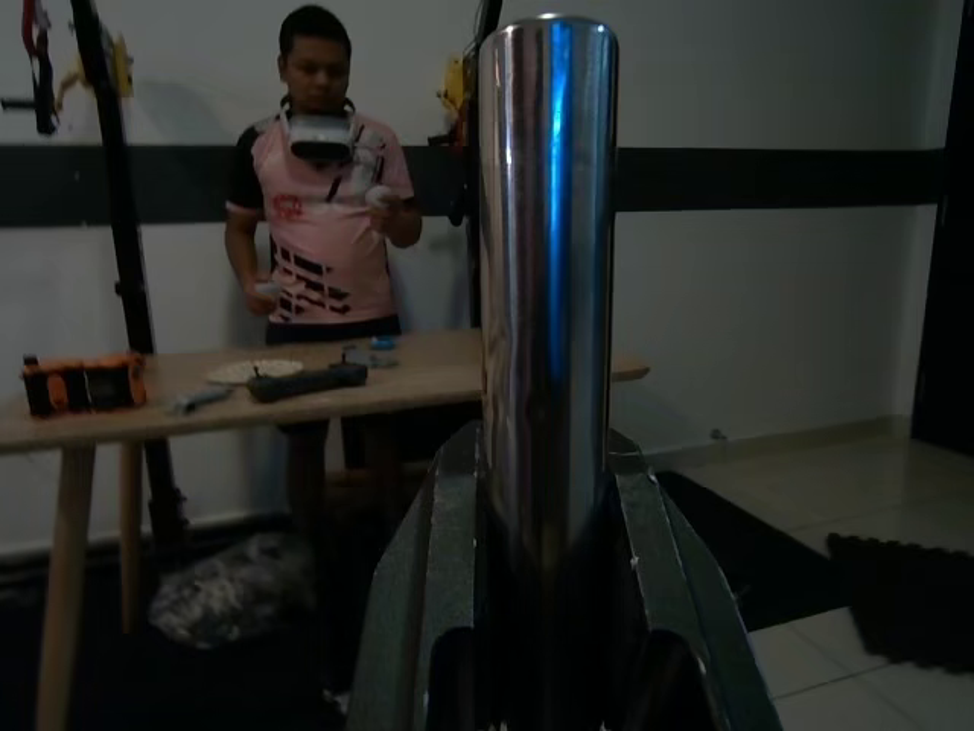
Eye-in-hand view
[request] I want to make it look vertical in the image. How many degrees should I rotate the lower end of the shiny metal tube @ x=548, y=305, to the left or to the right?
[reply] turn it 1° right
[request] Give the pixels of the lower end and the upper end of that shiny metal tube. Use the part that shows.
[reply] x=541, y=571 and x=555, y=15
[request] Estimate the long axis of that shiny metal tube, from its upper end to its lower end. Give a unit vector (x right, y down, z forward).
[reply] [-0.02, 1.00, 0.06]
